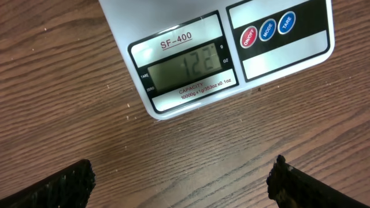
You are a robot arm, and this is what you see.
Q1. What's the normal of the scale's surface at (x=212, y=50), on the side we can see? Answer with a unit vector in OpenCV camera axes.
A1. [0.06, 0.28, -0.96]

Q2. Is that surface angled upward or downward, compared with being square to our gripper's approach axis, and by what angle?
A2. 9 deg up

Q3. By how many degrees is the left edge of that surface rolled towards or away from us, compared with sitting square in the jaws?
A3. 4 deg towards

